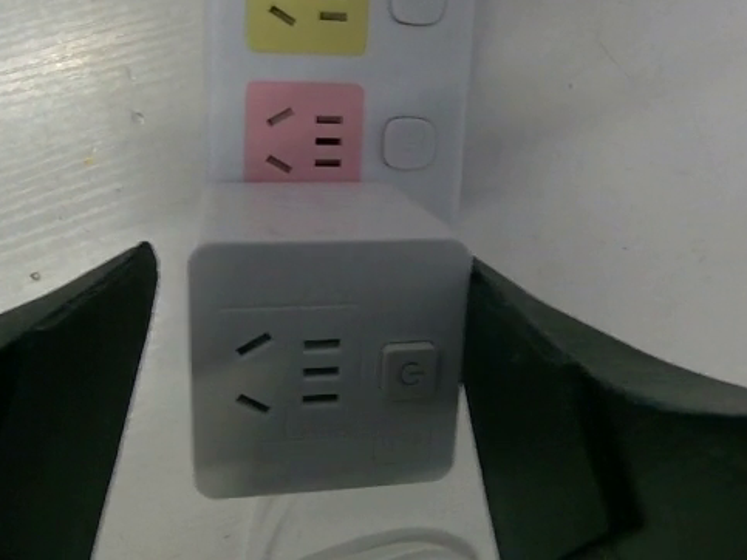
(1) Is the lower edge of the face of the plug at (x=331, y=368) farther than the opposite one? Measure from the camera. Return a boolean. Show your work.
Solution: Normal (right, down, forward): x=0.20, y=0.34, z=-0.92
Result: True
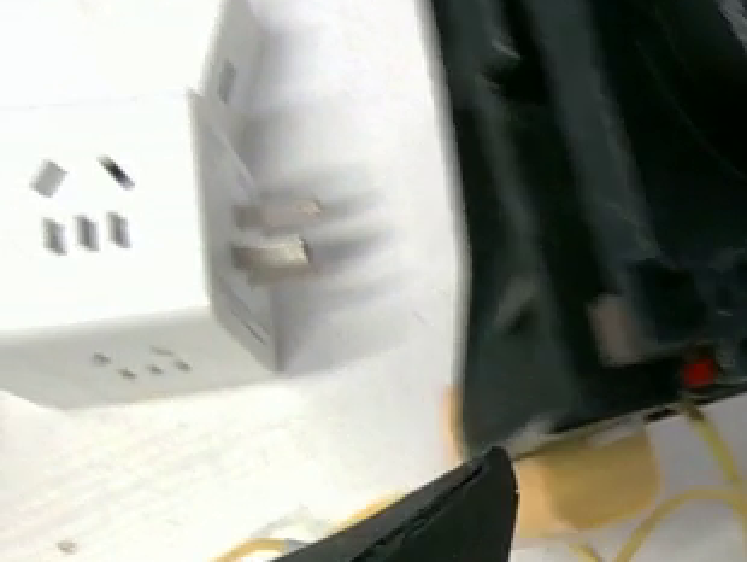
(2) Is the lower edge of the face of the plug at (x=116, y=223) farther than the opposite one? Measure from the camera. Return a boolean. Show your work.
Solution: Normal (right, down, forward): x=-0.15, y=-0.35, z=-0.92
Result: False
